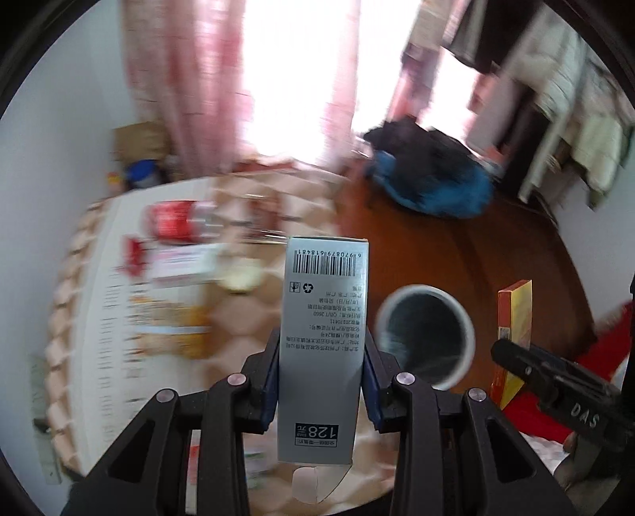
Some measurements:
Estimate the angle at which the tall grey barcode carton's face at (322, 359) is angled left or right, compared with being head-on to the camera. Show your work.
Normal (right, down, forward): x=-0.03, y=-0.16, z=-0.99
Result: 1° left
